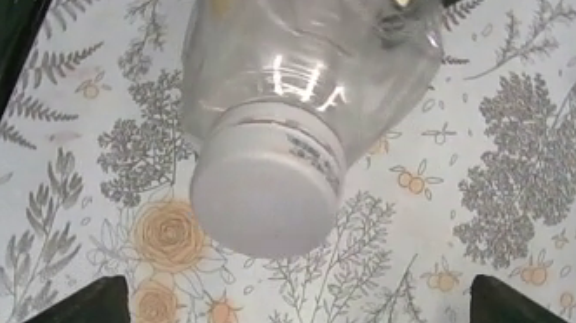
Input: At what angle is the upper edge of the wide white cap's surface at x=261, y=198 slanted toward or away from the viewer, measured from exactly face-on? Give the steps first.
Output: Normal (right, down, forward): (-0.16, 0.59, -0.79)
Result: 40 deg toward.
